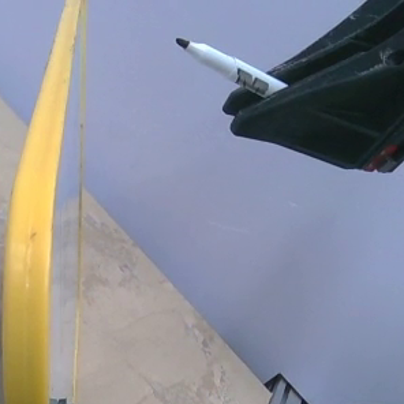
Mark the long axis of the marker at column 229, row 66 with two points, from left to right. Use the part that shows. column 176, row 39 and column 281, row 94
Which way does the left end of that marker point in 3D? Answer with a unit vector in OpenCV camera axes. (-0.73, -0.25, -0.64)
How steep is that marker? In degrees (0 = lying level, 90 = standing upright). 10°
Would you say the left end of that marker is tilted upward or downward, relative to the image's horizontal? Up
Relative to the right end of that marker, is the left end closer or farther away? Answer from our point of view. Closer
